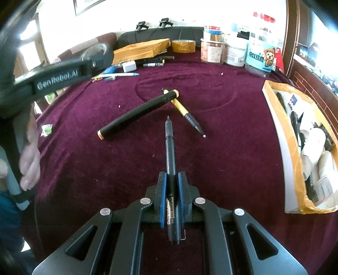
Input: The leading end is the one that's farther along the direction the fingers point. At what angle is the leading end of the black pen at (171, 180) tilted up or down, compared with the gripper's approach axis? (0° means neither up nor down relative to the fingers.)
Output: 33° up.
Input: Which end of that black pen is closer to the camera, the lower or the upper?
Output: The lower end.
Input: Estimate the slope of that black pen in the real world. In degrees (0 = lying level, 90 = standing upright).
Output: 5°.
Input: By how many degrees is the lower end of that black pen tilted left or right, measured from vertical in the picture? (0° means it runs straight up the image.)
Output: 3° right.
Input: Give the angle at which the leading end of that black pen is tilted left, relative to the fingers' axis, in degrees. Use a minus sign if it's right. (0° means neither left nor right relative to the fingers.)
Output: 3
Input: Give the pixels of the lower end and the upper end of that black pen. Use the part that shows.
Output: (174, 244) and (168, 116)
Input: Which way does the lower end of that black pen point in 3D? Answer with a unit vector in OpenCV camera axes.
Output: [0.03, 0.71, -0.71]
